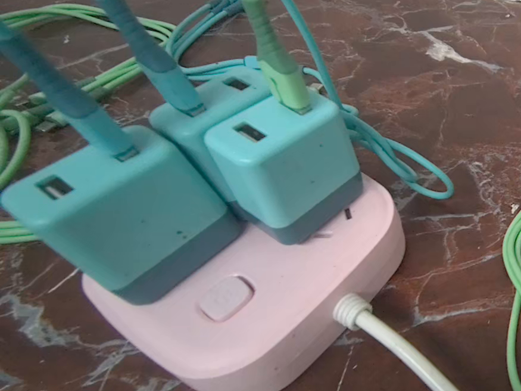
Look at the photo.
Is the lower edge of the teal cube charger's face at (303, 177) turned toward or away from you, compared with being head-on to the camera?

Away

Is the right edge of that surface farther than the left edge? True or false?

True

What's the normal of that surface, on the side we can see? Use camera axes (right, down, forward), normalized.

x=0.51, y=0.42, z=-0.75

